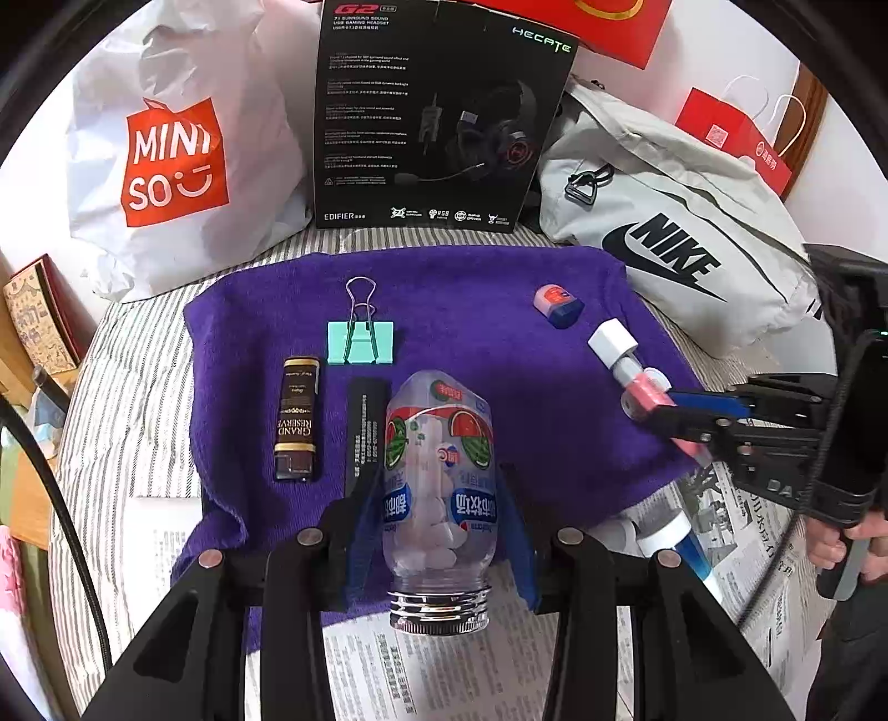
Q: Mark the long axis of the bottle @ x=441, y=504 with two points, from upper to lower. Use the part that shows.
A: x=441, y=370 and x=440, y=635
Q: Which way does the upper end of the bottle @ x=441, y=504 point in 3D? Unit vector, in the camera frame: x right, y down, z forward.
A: (0.00, -0.88, 0.47)
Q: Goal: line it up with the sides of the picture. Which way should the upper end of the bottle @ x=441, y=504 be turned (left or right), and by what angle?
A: 0 deg
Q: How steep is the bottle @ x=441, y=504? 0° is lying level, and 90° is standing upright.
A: 8 deg
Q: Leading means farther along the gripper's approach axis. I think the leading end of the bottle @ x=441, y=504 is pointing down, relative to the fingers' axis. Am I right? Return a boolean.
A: false
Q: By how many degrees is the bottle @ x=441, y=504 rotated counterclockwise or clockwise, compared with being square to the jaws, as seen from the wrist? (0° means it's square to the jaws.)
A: 0 deg
